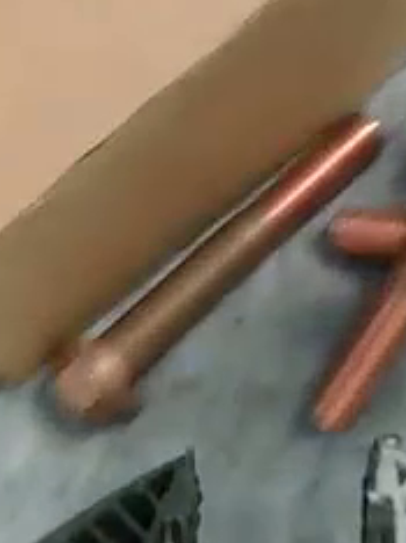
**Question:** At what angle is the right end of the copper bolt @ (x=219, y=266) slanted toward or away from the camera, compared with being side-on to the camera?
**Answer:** Away from the camera by 2 degrees

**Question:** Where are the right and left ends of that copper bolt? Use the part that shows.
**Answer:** (x=376, y=120) and (x=63, y=411)

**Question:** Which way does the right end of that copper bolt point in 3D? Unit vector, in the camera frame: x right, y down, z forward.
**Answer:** (0.73, -0.68, 0.01)

